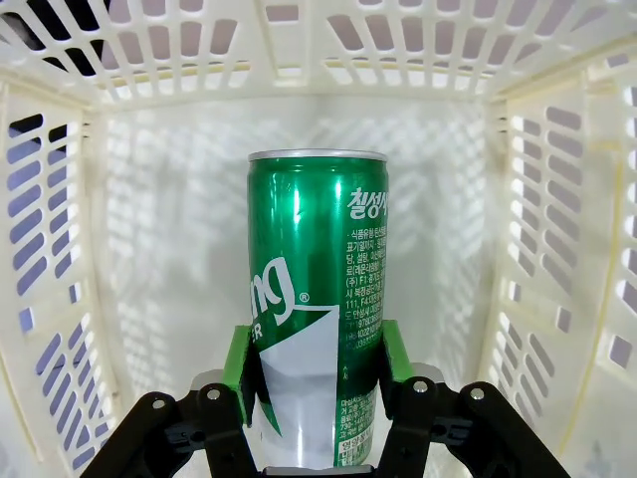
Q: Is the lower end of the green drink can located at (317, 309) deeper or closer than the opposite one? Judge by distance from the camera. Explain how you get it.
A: Ends: lower (321, 468); upper (313, 149)
Axis, upper to lower (right, down, forward): [0.02, 0.99, 0.14]
Result: deeper
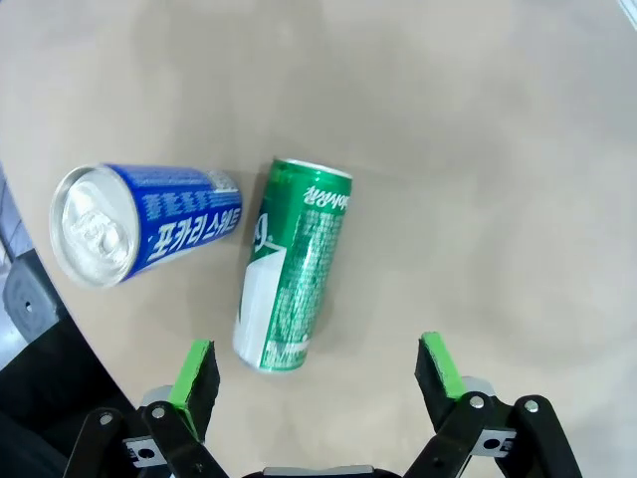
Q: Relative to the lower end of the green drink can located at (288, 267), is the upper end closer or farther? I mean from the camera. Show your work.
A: Ends: upper (310, 162); lower (266, 371)
Axis, lower to upper (right, down, forward): [0.22, -0.96, -0.16]
Result: closer
